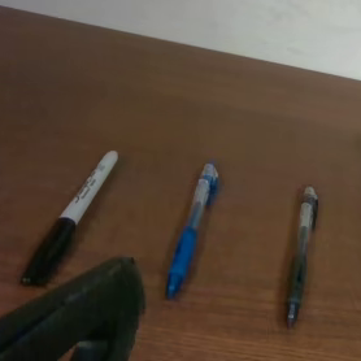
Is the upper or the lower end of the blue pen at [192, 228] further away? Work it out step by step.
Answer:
Ends: upper [213, 164]; lower [168, 298]
Axis, lower to upper (right, down, forward): [0.24, -0.62, 0.75]
Result: The upper end
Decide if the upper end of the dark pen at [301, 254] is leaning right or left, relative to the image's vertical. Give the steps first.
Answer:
Ends: upper [312, 187]; lower [289, 328]
Result: Right
